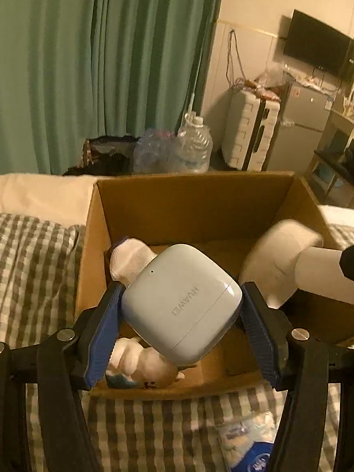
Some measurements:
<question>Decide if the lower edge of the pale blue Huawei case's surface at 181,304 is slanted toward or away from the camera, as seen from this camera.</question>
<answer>toward the camera</answer>
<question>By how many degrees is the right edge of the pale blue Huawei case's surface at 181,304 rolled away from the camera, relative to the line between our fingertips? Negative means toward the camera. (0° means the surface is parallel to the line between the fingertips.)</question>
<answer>0</answer>
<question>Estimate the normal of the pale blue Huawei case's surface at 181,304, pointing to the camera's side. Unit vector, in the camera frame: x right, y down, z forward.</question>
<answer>x=-0.01, y=-0.41, z=-0.91</answer>
